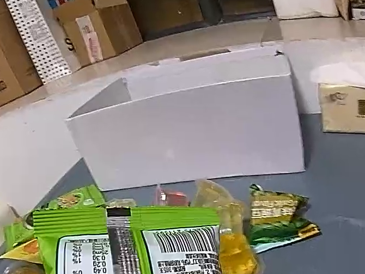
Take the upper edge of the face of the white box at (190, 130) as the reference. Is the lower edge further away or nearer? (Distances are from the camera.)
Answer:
Further away.
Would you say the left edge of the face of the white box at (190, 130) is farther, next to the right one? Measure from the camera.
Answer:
Yes.
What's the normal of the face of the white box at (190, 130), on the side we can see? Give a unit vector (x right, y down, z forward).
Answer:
[-0.22, 0.44, -0.87]
